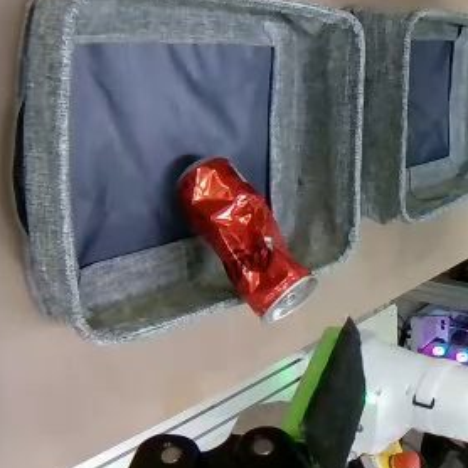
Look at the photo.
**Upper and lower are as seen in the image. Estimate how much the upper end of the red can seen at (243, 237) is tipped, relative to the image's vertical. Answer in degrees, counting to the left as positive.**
34

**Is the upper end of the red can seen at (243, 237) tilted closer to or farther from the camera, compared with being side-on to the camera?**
farther

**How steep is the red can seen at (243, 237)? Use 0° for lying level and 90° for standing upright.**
47°

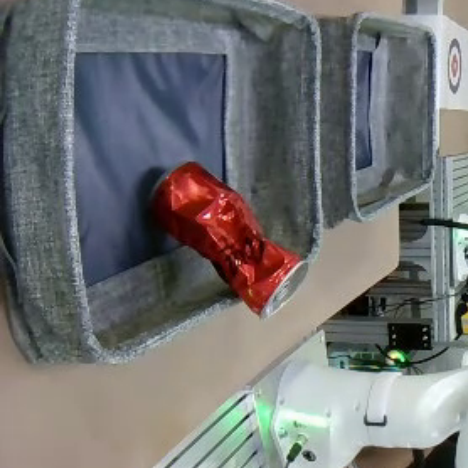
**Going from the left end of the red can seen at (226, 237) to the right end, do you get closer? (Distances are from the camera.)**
yep

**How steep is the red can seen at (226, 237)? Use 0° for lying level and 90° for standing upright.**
51°

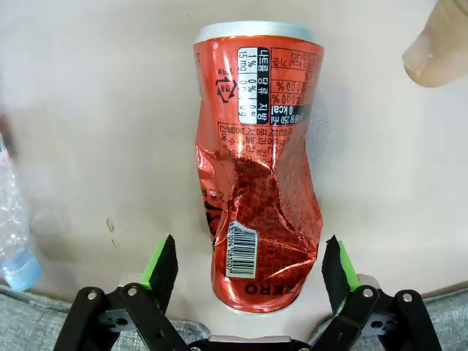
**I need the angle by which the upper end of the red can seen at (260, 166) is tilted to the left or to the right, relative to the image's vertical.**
2° left

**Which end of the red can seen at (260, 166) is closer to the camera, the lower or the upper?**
upper

